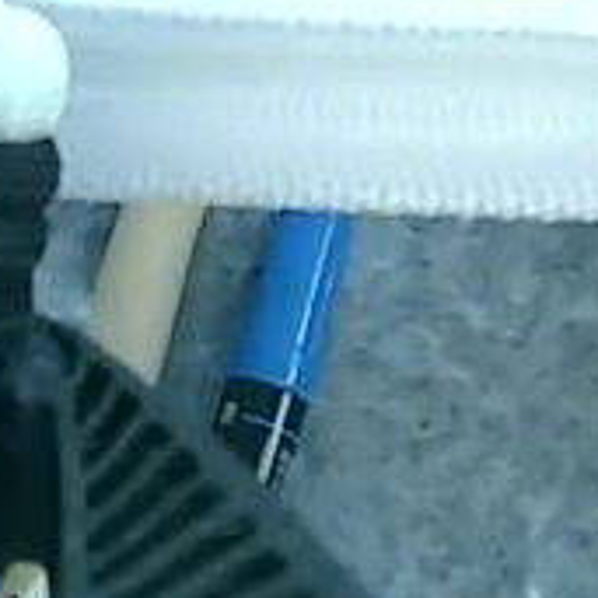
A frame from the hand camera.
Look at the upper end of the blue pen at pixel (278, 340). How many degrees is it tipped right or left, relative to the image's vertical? 15° right.
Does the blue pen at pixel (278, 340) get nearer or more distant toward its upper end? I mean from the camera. More distant.
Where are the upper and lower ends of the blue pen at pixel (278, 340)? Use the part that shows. (315, 208) and (241, 475)
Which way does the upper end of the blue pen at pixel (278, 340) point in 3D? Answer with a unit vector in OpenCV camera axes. [0.26, -0.91, 0.33]
